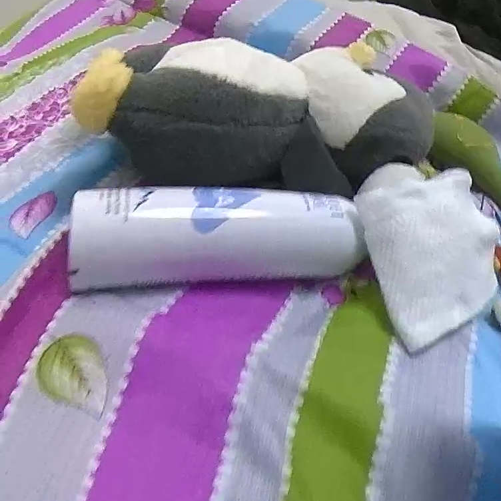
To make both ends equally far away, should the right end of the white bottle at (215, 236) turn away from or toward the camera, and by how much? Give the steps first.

Ends: right (367, 243); left (68, 241)
Axis, left to right (right, down, forward): [0.95, 0.05, 0.31]
Result: Turn it toward the camera by 16°.

